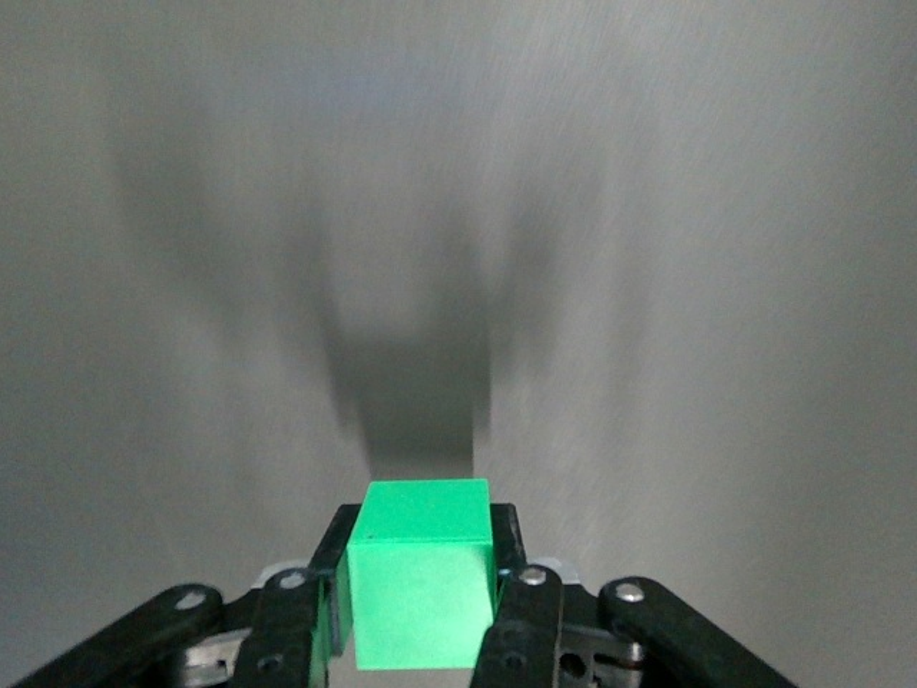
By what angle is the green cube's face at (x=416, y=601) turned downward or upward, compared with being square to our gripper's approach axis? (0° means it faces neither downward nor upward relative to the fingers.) down by 2 deg
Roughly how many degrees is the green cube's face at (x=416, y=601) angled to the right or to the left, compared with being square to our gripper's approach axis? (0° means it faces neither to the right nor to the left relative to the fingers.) right by 1 deg
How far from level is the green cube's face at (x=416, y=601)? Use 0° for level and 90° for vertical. 11 deg
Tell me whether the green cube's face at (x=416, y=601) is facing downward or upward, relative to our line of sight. down
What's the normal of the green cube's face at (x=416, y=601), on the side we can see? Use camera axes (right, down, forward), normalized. x=0.00, y=0.11, z=-0.99
